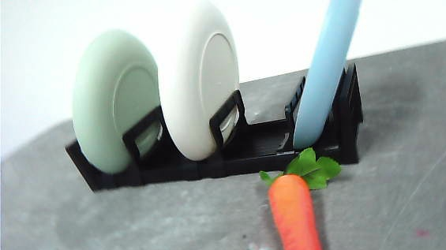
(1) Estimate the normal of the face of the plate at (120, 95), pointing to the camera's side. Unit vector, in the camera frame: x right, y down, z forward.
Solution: [0.93, 0.17, -0.33]
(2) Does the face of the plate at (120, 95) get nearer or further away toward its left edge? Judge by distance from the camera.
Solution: nearer
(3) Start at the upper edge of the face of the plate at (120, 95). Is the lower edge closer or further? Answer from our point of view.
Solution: further
